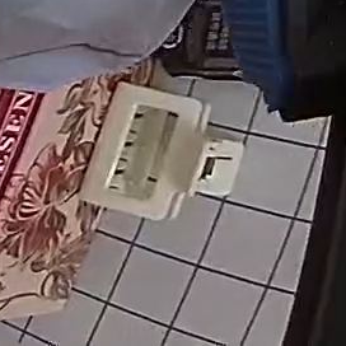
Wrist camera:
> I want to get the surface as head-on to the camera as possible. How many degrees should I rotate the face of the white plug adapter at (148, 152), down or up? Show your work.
Normal (right, down, forward): [-0.15, 0.04, -0.99]
Result: Turn it up by 1°.
